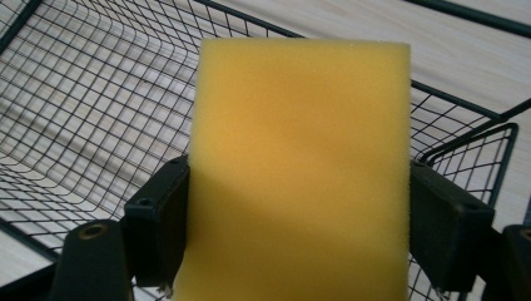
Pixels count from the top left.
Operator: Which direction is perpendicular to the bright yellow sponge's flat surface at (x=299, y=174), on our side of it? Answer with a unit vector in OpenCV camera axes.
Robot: (-0.06, -0.05, -1.00)
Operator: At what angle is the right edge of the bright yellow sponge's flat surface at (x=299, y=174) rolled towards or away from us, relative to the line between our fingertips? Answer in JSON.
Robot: {"direction": "towards", "degrees": 4}
